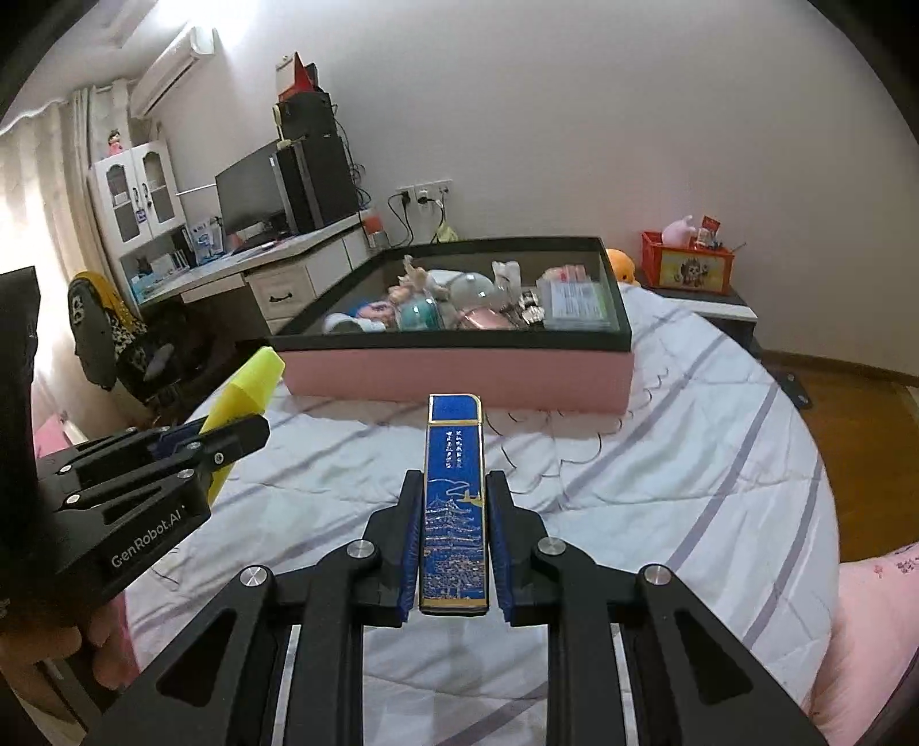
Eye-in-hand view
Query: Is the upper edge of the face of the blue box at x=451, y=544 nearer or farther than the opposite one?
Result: Farther.
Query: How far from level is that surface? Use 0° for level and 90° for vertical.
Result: 15 degrees.
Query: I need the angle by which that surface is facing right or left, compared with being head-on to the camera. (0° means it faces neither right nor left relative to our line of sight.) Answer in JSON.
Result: {"direction": "left", "degrees": 3}
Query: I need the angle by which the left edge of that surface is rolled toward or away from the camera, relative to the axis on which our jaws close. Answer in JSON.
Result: {"direction": "away", "degrees": 3}
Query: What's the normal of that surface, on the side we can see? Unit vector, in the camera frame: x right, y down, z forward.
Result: [-0.04, -0.68, -0.73]
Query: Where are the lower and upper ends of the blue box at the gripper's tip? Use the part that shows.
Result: x=455, y=615 and x=452, y=394
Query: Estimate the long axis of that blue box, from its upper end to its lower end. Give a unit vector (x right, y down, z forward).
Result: [0.02, 0.70, -0.71]
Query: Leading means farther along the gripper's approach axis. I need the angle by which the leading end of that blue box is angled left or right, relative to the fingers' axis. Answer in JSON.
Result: {"direction": "left", "degrees": 1}
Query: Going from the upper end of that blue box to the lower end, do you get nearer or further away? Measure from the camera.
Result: Nearer.
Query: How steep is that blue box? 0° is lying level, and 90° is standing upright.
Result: 10 degrees.
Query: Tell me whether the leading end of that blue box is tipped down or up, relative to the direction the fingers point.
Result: Up.
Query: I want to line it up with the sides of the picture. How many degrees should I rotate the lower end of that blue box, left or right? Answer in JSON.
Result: {"turn": "left", "degrees": 1}
